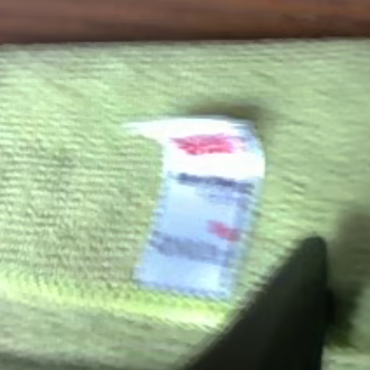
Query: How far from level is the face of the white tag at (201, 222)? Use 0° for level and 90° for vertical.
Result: 6°
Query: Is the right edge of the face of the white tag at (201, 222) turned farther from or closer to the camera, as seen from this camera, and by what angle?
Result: 37° closer
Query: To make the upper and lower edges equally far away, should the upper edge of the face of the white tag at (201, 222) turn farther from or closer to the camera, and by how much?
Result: turn it 3° closer to the camera
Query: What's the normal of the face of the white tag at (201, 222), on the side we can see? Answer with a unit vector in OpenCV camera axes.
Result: (-0.62, -0.10, -0.78)
